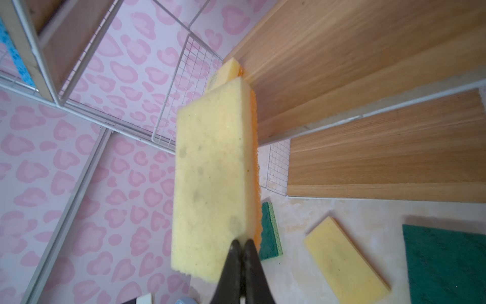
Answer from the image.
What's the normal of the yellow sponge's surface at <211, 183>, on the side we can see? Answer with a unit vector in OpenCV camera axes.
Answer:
[-0.59, -0.17, -0.79]
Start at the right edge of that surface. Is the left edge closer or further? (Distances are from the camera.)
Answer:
Further.
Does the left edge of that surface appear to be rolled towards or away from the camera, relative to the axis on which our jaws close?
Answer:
Away from the camera.
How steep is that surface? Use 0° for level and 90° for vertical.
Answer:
19°.
